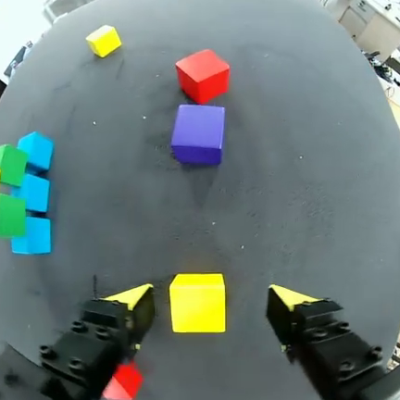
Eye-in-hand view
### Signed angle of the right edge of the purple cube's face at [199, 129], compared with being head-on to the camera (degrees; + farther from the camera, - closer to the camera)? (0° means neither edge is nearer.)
-4

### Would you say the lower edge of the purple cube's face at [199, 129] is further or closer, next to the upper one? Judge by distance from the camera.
closer

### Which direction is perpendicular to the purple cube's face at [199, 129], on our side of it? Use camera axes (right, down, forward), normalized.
[-0.06, -0.17, -0.98]

